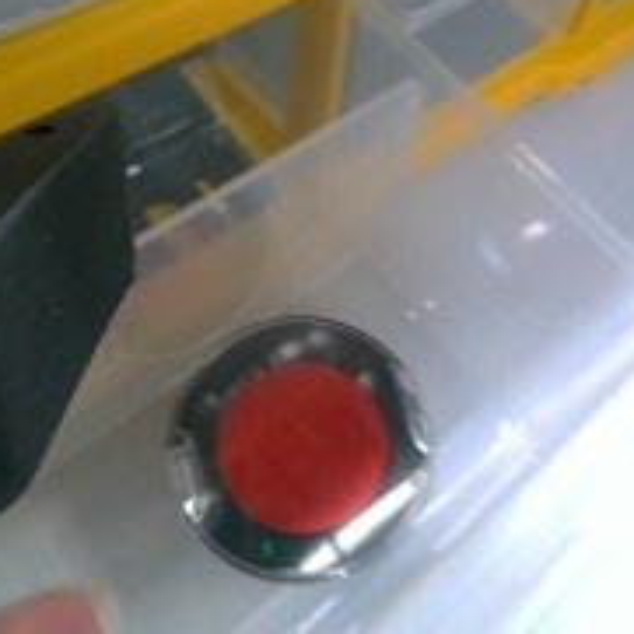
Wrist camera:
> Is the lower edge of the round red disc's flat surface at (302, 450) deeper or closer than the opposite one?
closer
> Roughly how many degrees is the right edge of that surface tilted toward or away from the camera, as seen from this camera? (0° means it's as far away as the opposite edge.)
away by 2 degrees
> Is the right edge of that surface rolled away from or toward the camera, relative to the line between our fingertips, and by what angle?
away by 7 degrees
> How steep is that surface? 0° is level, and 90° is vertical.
2 degrees
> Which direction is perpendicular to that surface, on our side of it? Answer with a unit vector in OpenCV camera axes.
(0.05, -0.42, -0.91)
